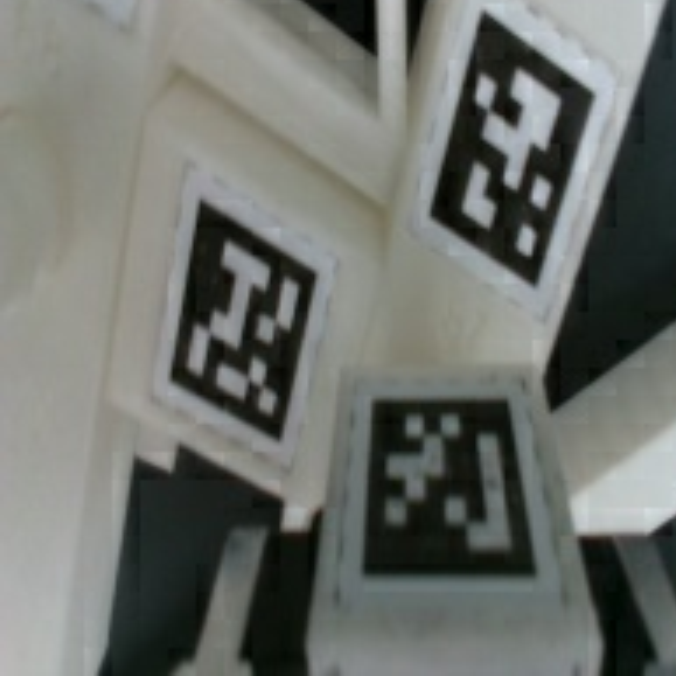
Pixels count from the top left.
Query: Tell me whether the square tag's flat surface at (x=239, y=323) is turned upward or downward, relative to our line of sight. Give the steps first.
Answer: Normal (right, down, forward): (-0.06, 0.44, -0.90)
Result: Downward
